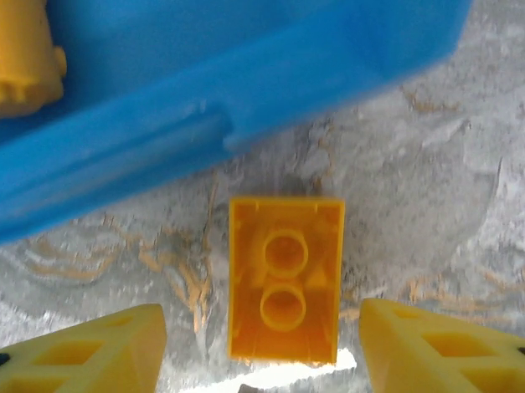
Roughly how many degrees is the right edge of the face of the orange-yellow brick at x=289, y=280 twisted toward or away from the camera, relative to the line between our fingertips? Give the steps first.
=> Normal (right, down, forward): [-0.07, 0.12, -0.99]
Line between the fingertips: [1.00, -0.02, 0.01]
Result: Toward by 5°
